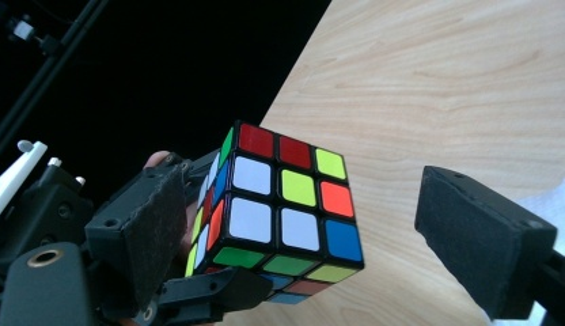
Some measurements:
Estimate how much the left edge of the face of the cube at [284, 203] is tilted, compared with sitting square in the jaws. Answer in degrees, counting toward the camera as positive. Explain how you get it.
Normal (right, down, forward): x=0.39, y=-0.59, z=-0.70
Line between the fingertips: x=1.00, y=0.01, z=0.03
Result: 22

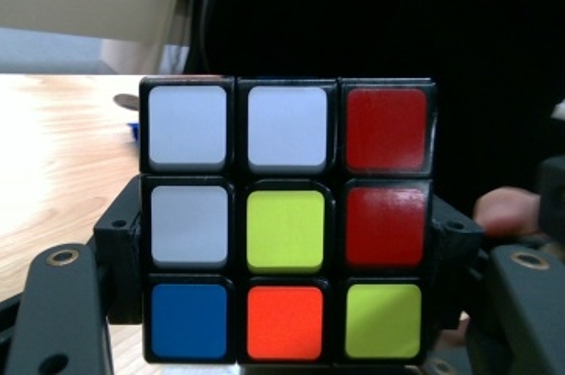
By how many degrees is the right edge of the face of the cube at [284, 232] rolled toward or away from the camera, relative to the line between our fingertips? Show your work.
Normal (right, down, forward): x=0.06, y=0.11, z=-0.99
Line between the fingertips: x=0.99, y=0.00, z=0.14
Result: Toward the camera by 5°

